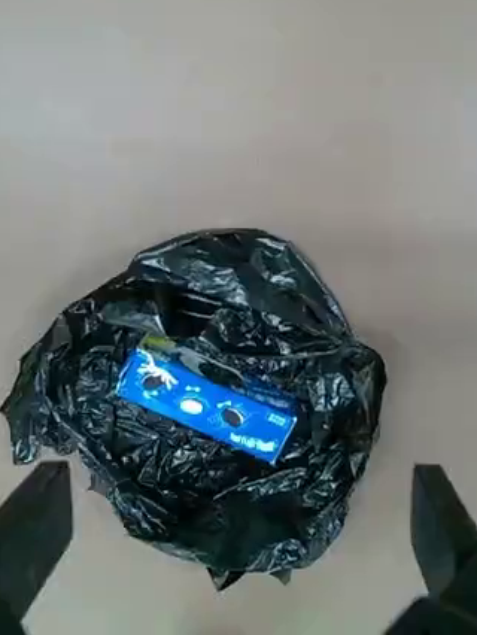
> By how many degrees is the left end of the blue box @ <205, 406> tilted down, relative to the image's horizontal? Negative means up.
-26
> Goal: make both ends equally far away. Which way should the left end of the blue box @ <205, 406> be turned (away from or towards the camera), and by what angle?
turn it 7 deg away from the camera
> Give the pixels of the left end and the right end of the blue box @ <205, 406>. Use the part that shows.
<124, 367> and <285, 445>
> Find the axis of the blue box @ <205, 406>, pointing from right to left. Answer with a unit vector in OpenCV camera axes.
x=-0.89, y=-0.45, z=-0.10
